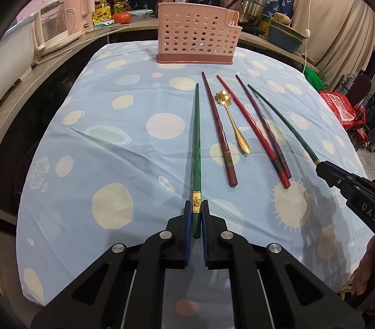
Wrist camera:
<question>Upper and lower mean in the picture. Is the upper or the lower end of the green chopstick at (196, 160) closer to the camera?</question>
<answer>The lower end.</answer>
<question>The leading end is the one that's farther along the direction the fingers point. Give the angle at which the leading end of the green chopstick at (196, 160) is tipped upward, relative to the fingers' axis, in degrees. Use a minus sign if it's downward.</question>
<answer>39</answer>
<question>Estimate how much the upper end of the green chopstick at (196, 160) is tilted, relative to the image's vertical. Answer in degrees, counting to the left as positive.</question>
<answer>0</answer>
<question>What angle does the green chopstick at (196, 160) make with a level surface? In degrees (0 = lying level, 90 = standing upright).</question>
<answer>6 degrees.</answer>
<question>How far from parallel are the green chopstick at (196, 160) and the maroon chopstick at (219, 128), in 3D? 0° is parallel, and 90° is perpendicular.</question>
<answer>8 degrees.</answer>
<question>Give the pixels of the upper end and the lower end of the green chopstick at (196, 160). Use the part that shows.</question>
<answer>(196, 83) and (196, 238)</answer>
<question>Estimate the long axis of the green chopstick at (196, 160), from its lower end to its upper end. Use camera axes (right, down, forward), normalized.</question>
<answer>x=0.04, y=-0.81, z=0.58</answer>
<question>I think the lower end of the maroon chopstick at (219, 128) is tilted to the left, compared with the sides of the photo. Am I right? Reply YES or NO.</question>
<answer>NO</answer>
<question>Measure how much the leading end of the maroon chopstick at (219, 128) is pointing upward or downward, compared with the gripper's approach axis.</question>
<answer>44 degrees upward.</answer>
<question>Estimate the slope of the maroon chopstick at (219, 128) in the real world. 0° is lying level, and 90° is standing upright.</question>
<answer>1 degree.</answer>
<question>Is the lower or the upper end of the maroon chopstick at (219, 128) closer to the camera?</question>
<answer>The lower end.</answer>
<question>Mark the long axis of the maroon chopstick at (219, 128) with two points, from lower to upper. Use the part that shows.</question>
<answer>(233, 186) and (202, 71)</answer>
